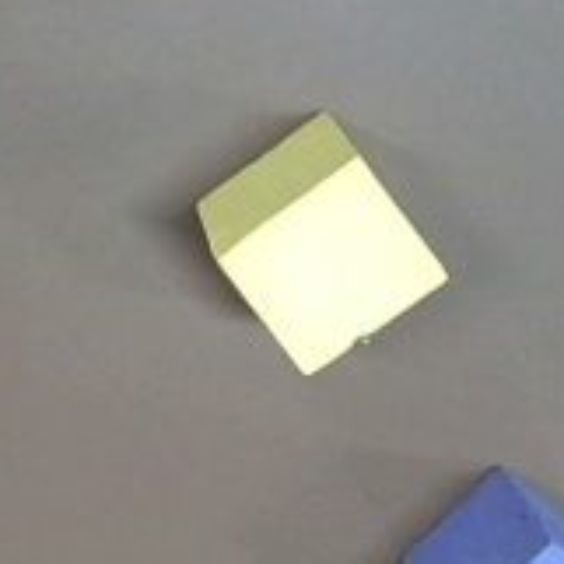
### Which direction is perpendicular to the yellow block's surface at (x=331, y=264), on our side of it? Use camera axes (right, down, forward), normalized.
(0.17, 0.39, -0.91)

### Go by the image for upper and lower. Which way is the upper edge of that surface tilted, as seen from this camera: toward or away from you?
Toward

